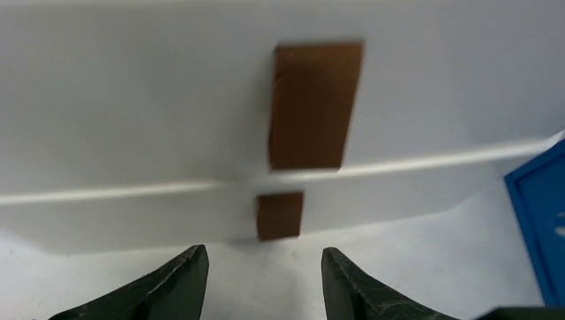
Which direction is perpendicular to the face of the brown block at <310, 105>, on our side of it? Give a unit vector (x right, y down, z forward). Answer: x=0.08, y=0.75, z=-0.65
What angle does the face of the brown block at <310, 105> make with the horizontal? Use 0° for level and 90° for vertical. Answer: 79 degrees.
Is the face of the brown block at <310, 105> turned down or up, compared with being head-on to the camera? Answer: Down.
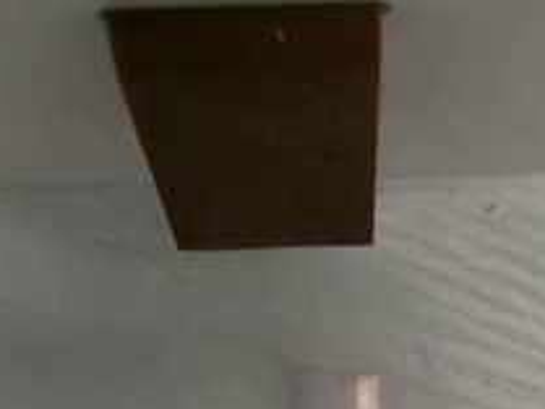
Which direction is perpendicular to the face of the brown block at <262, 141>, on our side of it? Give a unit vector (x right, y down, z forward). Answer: x=0.01, y=0.87, z=-0.49
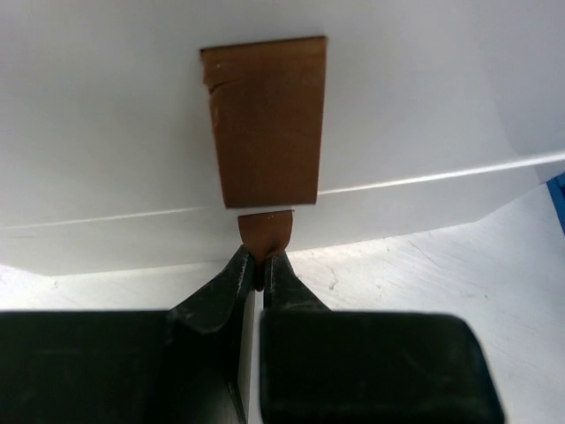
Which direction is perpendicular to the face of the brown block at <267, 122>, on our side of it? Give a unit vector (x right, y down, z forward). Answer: x=0.07, y=0.73, z=-0.68
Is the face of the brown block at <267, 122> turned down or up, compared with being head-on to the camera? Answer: Down.
